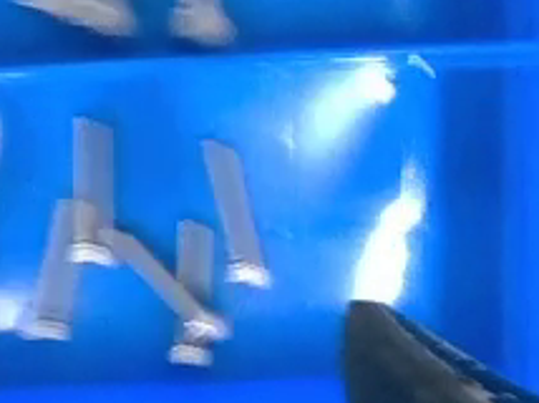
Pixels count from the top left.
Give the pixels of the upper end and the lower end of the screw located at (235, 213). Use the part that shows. (218, 138) and (253, 289)
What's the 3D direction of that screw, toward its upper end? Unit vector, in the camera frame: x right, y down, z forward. (-0.22, -0.96, -0.17)
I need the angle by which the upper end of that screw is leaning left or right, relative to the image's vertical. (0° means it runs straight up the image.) Left by 13°.
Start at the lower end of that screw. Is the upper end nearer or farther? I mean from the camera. Nearer.
